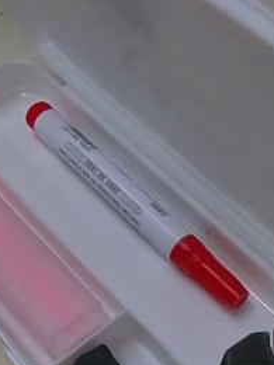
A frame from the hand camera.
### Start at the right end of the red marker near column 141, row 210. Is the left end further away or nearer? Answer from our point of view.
further away

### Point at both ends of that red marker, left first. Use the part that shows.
column 31, row 107 and column 241, row 304

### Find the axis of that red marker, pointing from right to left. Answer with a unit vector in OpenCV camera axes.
x=-0.63, y=-0.58, z=0.52

